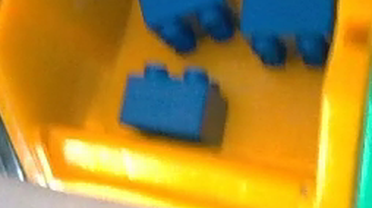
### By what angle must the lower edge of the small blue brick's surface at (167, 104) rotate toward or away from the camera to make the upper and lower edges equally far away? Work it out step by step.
Normal (right, down, forward): x=-0.31, y=-0.20, z=-0.93
Result: Turn it 12° away from the camera

